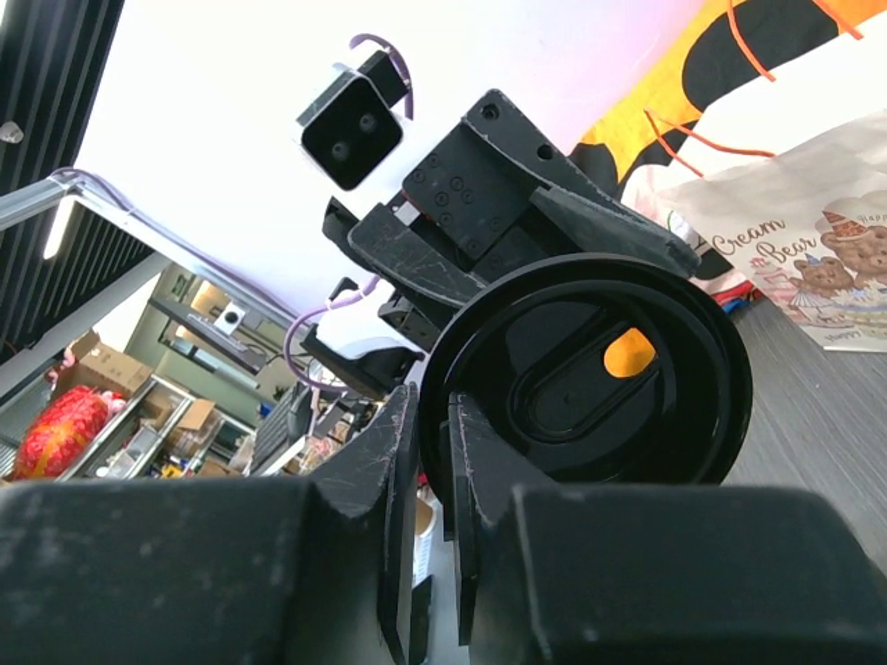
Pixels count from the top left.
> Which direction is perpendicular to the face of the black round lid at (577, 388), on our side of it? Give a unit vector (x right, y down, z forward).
[0.12, 0.23, -0.97]
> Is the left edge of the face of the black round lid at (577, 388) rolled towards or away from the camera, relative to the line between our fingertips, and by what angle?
Towards the camera by 7°
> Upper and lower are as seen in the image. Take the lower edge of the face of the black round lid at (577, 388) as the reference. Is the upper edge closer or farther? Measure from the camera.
Closer
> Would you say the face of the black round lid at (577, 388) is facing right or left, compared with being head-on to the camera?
Right
